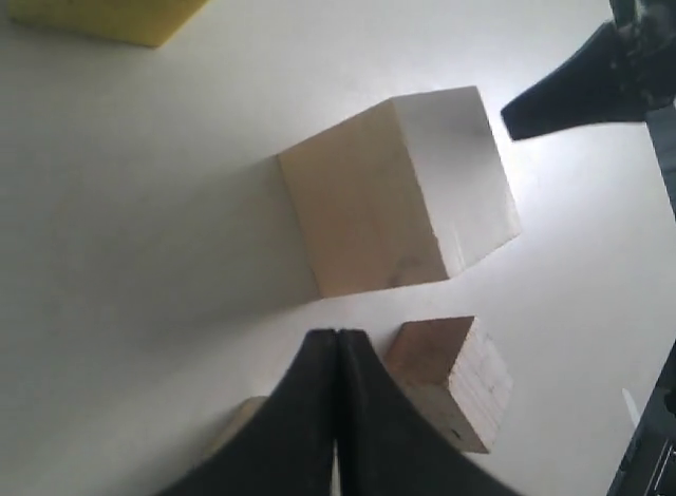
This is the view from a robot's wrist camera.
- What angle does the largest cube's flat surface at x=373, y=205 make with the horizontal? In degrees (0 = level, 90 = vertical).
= 85°
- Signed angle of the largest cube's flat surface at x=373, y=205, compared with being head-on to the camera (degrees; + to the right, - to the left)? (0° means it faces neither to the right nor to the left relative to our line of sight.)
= -43
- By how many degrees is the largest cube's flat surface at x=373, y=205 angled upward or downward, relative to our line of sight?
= 15° down
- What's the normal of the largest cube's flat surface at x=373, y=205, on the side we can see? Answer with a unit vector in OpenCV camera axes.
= x=-0.72, y=0.24, z=-0.65
